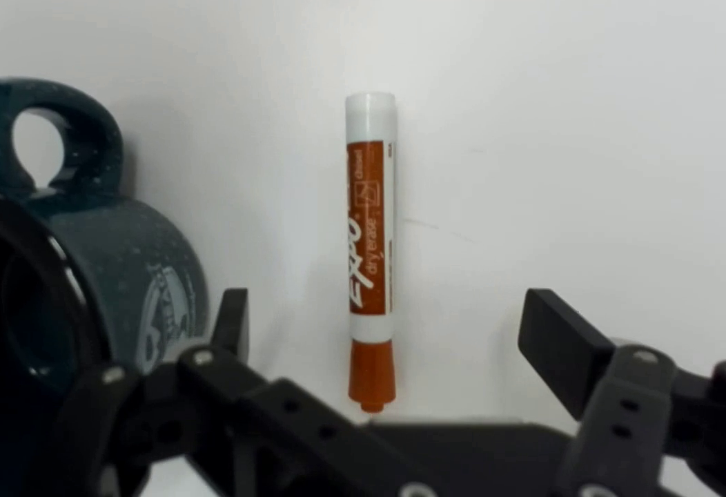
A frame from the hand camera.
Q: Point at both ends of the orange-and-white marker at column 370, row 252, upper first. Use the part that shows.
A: column 368, row 92 and column 373, row 412
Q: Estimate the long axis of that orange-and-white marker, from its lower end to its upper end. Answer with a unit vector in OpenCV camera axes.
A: x=-0.02, y=-0.99, z=-0.12
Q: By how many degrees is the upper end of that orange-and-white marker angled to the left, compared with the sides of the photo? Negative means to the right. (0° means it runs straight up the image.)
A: 1
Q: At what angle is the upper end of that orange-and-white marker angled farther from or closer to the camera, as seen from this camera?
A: 8° closer to the camera
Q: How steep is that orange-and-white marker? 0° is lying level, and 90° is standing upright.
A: 1°
